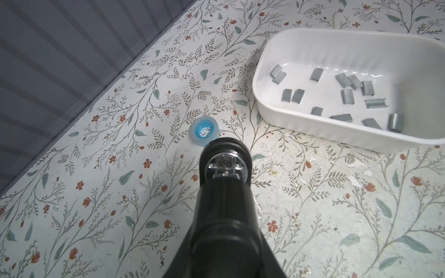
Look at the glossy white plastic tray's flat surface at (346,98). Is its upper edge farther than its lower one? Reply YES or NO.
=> YES
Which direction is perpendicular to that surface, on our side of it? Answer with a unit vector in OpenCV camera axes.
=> x=-0.19, y=-0.40, z=-0.90
